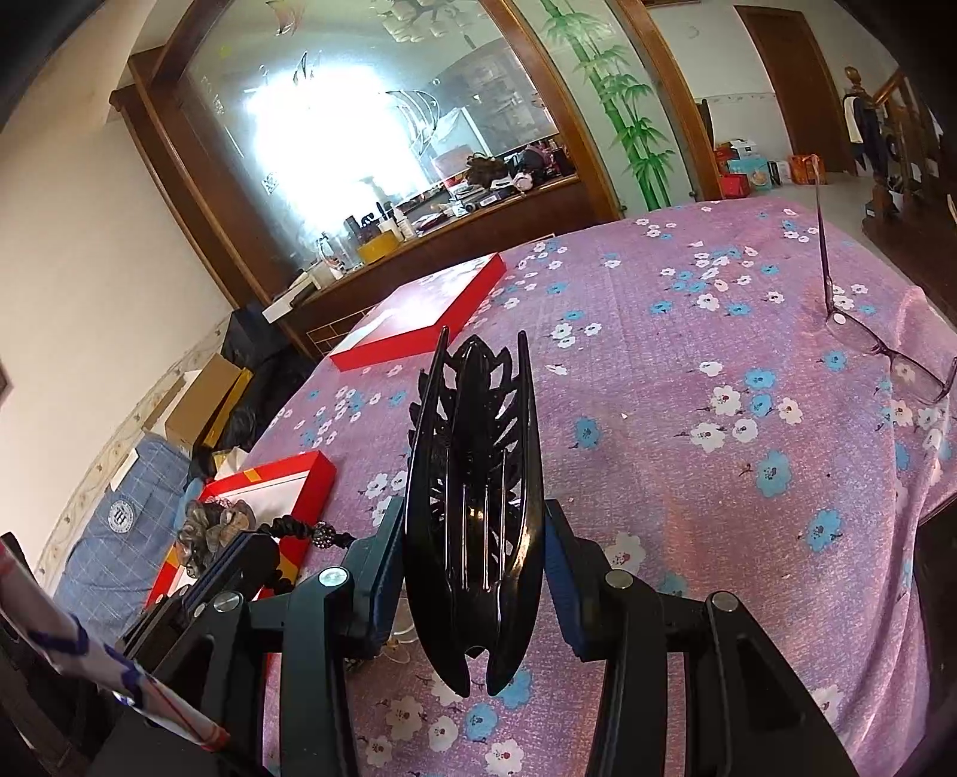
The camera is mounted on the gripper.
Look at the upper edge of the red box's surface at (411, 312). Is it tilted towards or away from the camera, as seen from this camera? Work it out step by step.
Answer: Normal (right, down, forward): (-0.43, -0.73, -0.53)
Result: Away
